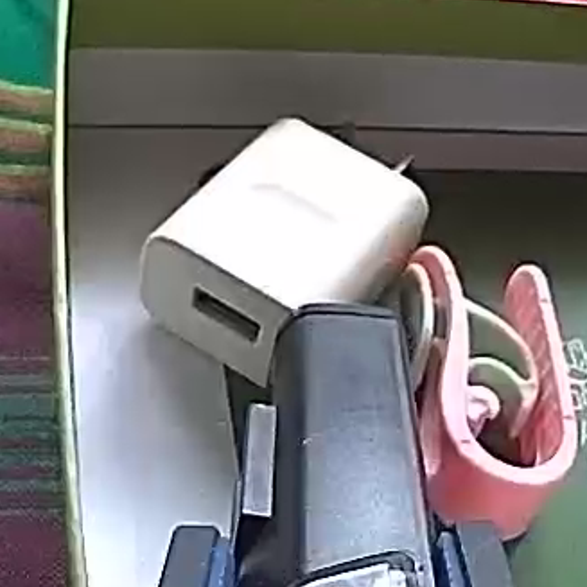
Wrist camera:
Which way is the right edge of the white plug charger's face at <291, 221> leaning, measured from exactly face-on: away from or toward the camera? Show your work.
Normal (right, down, forward): x=0.13, y=-0.65, z=-0.75
Result: away
